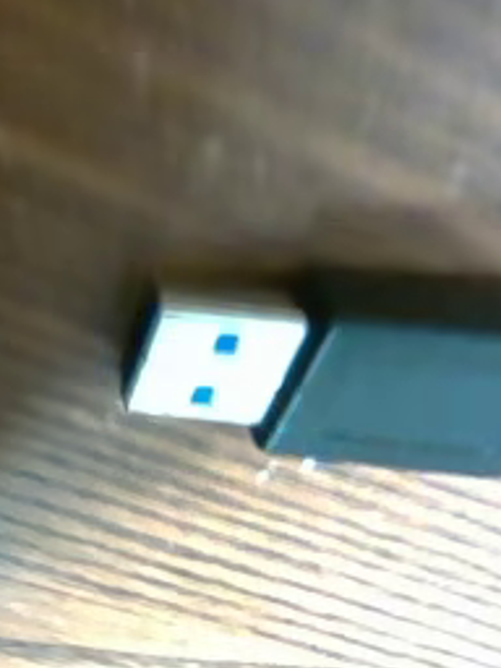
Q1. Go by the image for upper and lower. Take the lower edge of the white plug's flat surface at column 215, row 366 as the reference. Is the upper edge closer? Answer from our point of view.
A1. yes

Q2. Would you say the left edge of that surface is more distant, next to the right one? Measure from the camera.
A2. no

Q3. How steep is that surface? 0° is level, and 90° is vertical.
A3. 4°

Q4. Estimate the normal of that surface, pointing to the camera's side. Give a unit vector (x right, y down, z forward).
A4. [0.25, 0.64, -0.72]

